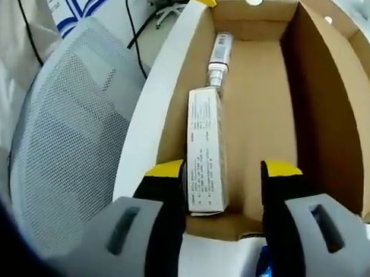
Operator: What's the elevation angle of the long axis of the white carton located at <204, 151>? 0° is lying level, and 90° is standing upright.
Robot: 1°.
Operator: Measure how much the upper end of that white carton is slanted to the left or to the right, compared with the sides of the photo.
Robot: 2° left.
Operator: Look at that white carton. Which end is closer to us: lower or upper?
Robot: Lower.
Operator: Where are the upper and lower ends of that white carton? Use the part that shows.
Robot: <203, 87> and <207, 215>
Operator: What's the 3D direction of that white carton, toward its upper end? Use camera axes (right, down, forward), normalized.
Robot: [0.04, -0.94, 0.34]
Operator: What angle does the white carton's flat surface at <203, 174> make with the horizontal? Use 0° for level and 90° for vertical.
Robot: 2°.
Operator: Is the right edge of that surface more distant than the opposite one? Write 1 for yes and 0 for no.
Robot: 0
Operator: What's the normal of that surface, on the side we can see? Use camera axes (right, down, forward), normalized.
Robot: [-0.32, -0.34, -0.88]
